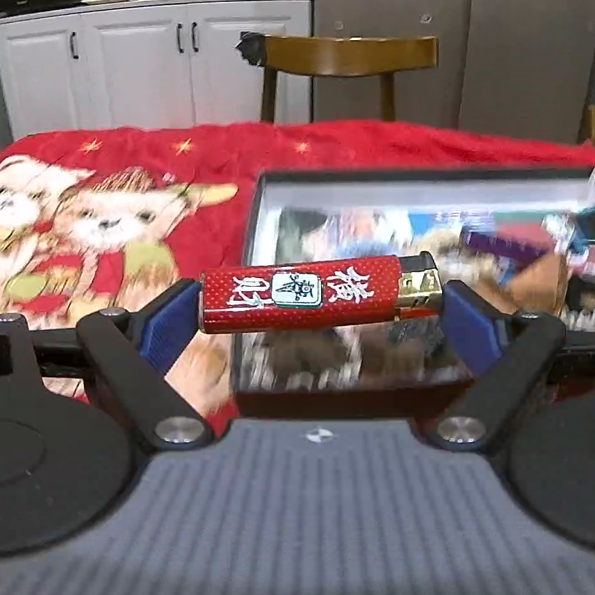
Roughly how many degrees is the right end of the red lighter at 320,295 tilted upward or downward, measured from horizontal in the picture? 4 degrees up.
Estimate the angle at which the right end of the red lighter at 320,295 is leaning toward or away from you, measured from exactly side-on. 5 degrees away.
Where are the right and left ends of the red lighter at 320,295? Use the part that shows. 440,284 and 198,302
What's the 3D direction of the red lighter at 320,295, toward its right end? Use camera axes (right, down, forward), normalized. [1.00, -0.07, 0.04]
